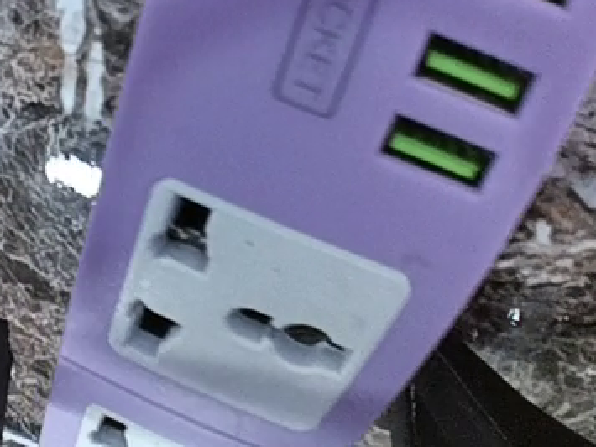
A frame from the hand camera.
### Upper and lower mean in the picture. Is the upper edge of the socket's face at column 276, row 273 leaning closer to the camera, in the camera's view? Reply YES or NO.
YES

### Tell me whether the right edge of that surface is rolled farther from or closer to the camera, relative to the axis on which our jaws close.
closer

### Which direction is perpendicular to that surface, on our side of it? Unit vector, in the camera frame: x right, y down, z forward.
x=-0.17, y=0.50, z=-0.85

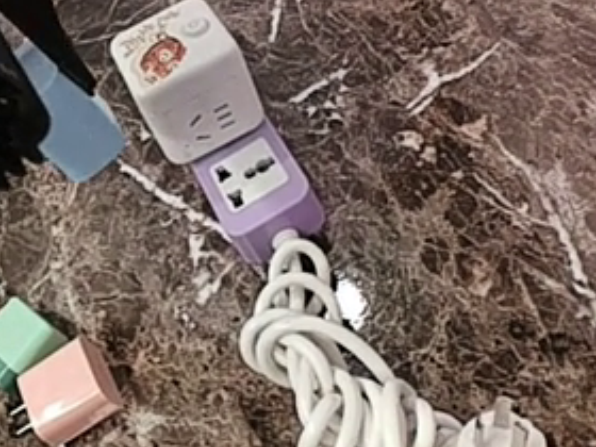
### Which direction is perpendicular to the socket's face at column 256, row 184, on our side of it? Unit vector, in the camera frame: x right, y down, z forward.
x=-0.29, y=-0.47, z=-0.83

